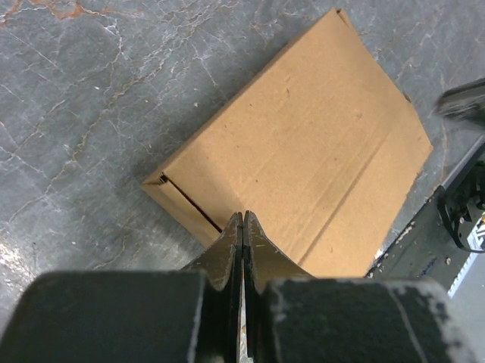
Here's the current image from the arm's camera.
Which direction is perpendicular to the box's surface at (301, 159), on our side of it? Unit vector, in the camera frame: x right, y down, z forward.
x=0.40, y=-0.14, z=-0.91

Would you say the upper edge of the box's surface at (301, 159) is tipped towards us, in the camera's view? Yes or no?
no

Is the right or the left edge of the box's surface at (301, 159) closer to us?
left

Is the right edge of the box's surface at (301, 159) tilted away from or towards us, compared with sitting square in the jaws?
away

